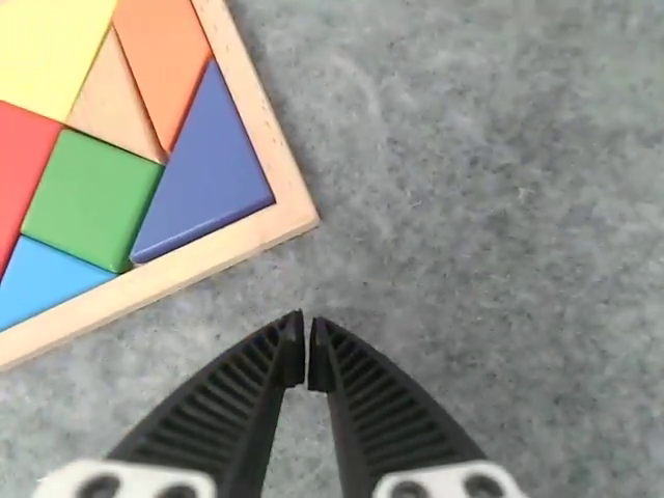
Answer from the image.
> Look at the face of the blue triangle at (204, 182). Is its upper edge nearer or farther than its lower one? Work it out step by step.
Normal (right, down, forward): [-0.13, -0.10, -0.99]
Result: Farther
